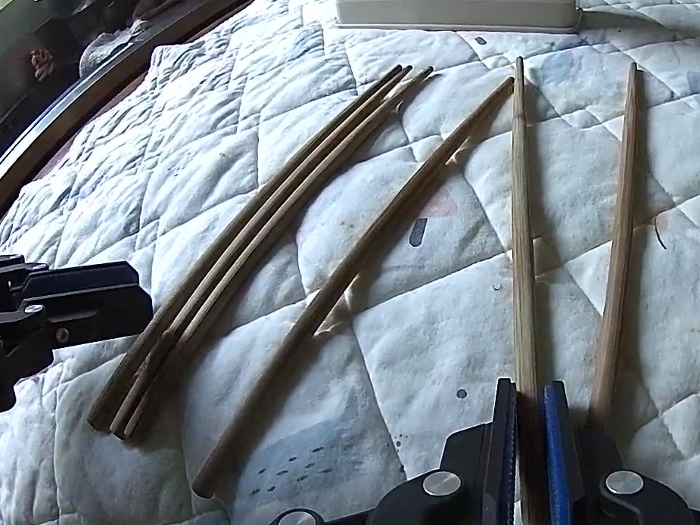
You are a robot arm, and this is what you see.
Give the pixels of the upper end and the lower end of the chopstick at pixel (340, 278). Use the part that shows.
(511, 80) and (197, 494)
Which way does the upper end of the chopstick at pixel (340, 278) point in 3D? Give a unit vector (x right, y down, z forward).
x=0.57, y=-0.71, z=0.41
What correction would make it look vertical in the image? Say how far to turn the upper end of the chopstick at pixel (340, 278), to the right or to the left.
turn it 37° left
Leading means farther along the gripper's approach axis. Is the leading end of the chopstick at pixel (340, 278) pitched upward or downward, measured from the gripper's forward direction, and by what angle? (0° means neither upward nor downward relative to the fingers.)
37° up
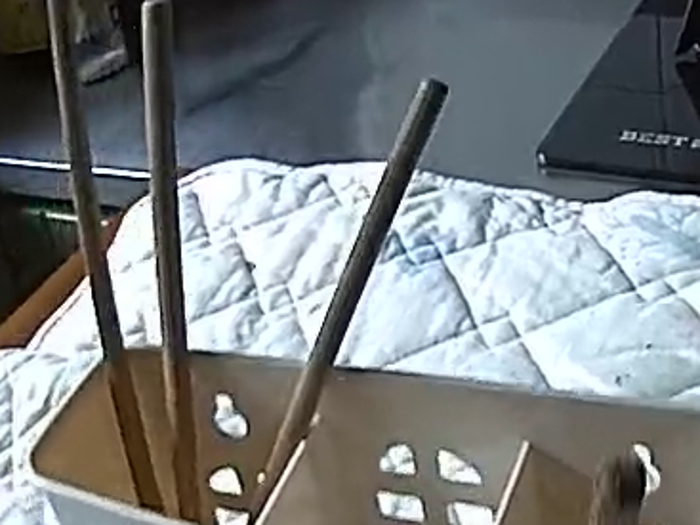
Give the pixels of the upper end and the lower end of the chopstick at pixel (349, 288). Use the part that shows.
(437, 80) and (266, 498)
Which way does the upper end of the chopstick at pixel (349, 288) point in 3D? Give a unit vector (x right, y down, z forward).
x=0.35, y=-0.85, z=-0.40
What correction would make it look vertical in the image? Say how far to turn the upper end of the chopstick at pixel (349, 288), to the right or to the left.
turn it 22° left
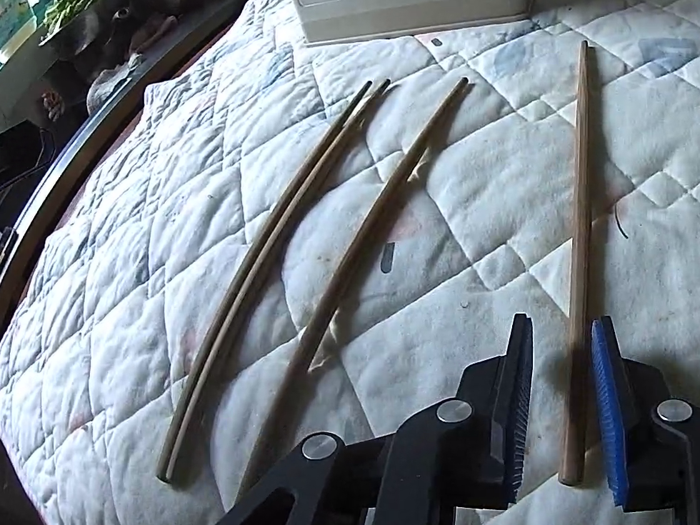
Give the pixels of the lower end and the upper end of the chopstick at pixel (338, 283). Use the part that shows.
(244, 499) and (465, 78)
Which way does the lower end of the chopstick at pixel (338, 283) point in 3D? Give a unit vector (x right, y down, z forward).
x=-0.47, y=0.80, z=-0.37
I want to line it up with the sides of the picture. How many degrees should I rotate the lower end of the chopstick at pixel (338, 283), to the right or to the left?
turn it 28° right
